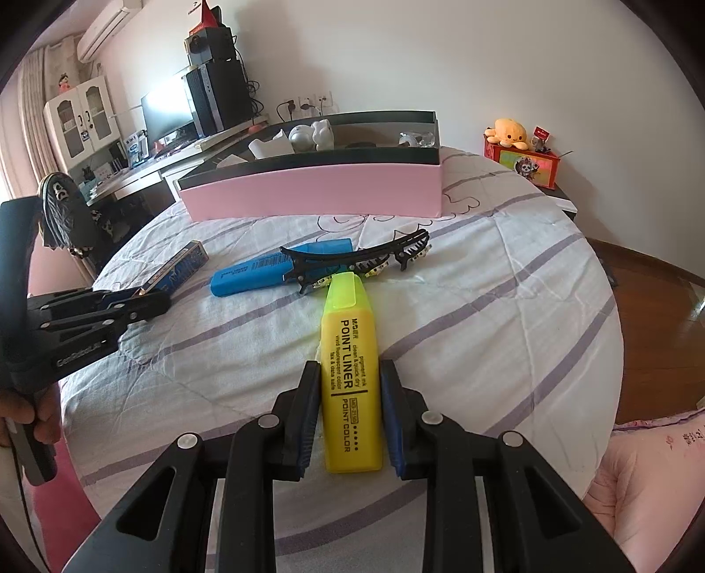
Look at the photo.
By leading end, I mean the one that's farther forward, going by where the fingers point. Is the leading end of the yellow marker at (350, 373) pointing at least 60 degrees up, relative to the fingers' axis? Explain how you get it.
Ends: upper (346, 272); lower (354, 473)
Axis, lower to upper (right, down, forward): [-0.04, -0.77, 0.64]
Fingers: [-0.02, -0.20, 0.98]
Result: nope
